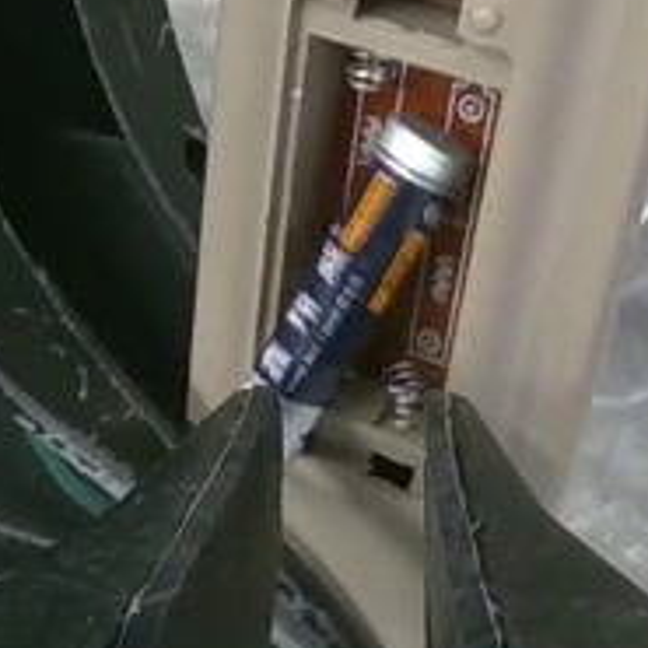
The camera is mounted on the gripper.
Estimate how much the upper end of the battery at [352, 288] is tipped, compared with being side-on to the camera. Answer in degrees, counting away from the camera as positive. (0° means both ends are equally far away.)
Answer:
-24
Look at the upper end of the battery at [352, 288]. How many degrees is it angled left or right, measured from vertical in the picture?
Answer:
right by 31°
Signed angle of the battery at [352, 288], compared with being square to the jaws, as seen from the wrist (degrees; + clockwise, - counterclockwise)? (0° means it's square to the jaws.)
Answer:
32
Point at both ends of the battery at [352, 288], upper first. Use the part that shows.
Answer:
[444, 137] and [259, 440]
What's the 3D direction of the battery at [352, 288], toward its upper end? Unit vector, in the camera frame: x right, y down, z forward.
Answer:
x=0.47, y=-0.77, z=-0.44
